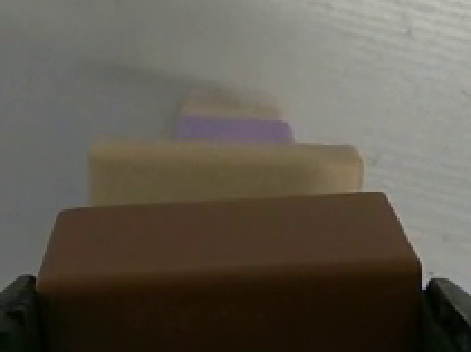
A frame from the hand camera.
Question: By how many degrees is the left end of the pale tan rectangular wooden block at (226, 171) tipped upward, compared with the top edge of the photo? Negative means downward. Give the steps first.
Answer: Ends: left (89, 175); right (362, 167)
Result: -2

